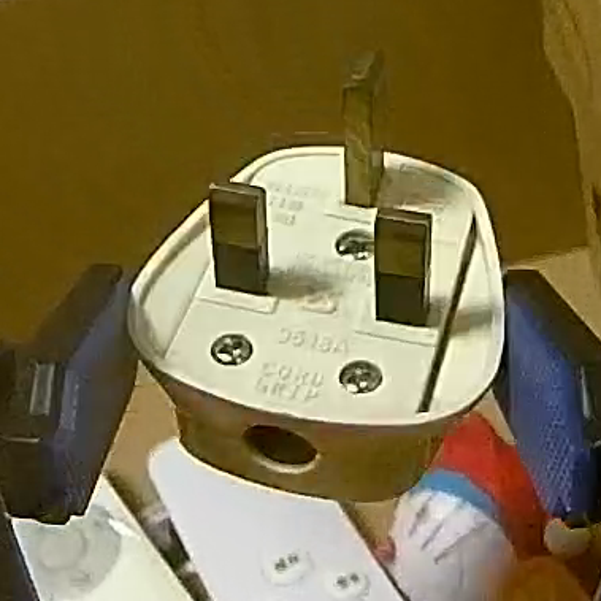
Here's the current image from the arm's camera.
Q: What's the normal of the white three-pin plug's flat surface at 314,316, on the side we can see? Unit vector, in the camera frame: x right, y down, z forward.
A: (-0.03, -0.61, -0.79)
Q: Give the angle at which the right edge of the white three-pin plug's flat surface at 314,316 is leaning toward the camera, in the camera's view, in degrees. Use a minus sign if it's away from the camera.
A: 1
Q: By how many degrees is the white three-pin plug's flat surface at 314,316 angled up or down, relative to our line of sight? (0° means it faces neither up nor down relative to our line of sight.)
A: Up by 37°.
